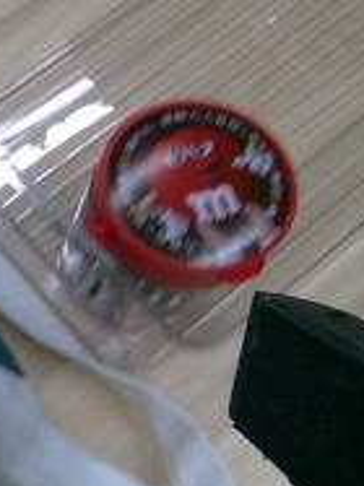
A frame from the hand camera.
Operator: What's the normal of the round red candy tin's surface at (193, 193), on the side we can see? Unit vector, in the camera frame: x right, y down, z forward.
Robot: (0.24, -0.41, -0.88)
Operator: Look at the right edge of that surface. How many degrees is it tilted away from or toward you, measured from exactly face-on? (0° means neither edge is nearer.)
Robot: away by 17 degrees
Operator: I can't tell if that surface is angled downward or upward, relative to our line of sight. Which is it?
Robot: up
